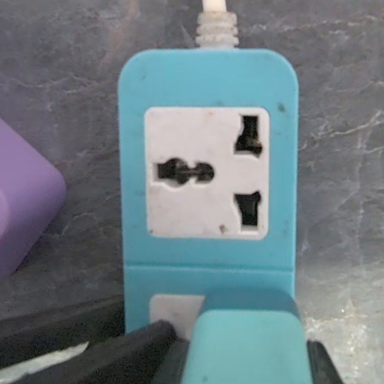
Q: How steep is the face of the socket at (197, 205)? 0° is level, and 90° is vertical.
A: 1°
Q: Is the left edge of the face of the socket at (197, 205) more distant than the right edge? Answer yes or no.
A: yes
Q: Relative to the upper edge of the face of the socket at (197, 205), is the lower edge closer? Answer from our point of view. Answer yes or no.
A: no
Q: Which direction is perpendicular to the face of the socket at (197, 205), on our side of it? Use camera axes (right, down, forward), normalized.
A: [-0.19, 0.20, -0.96]
